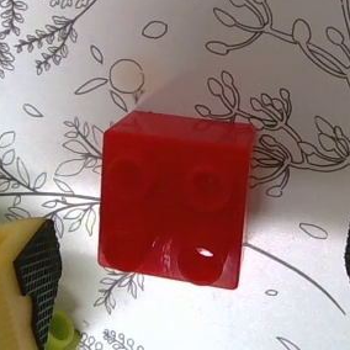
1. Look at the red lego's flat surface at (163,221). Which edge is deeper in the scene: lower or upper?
lower
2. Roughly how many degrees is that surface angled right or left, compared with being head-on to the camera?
16 deg left
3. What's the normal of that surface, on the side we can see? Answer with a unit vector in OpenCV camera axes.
x=-0.23, y=0.33, z=-0.91
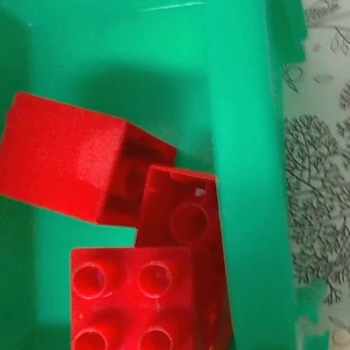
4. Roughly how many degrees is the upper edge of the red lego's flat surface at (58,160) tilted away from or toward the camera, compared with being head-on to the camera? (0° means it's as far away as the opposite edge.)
14 deg away
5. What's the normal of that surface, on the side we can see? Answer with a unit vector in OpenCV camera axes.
x=-0.42, y=-0.18, z=-0.89
